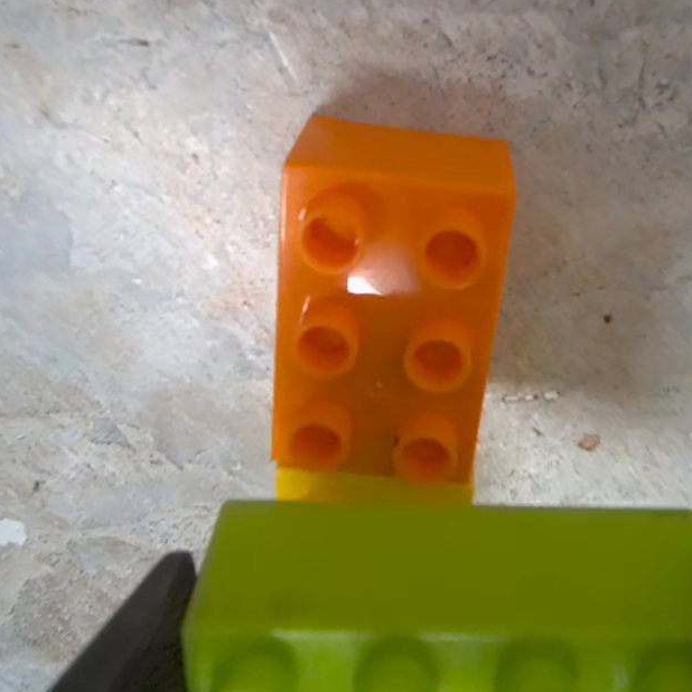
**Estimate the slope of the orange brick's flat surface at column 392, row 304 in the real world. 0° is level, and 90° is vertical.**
2 degrees

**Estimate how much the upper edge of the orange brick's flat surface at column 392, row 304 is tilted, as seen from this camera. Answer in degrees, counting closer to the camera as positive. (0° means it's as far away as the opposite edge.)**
29

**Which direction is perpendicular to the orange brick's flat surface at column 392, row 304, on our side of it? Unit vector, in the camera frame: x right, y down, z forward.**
x=-0.12, y=0.52, z=-0.85

